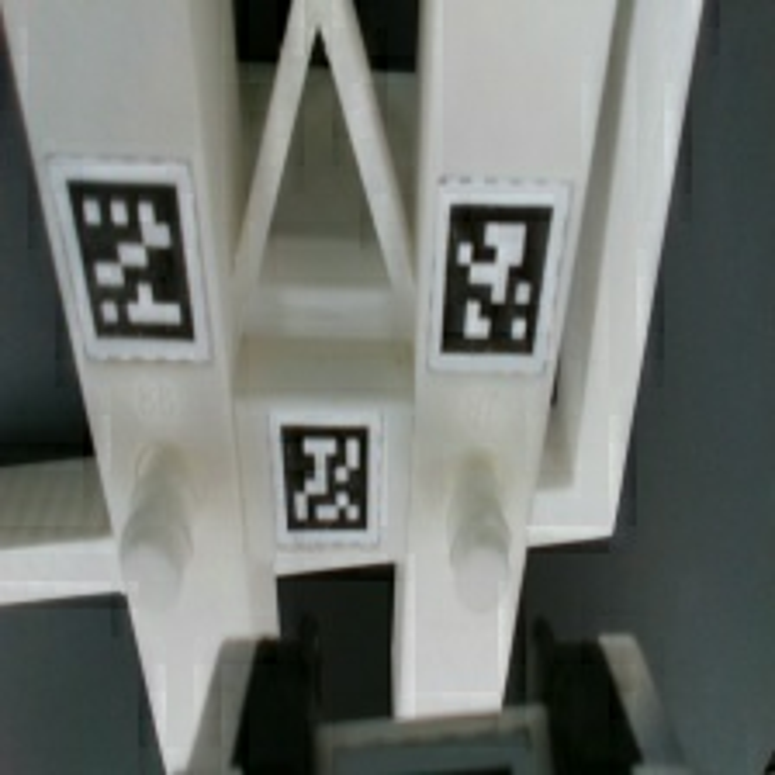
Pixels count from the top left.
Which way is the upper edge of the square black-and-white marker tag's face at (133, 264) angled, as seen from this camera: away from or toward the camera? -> toward the camera
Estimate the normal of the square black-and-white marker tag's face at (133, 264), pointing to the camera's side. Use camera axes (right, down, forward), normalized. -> x=0.03, y=0.63, z=-0.78
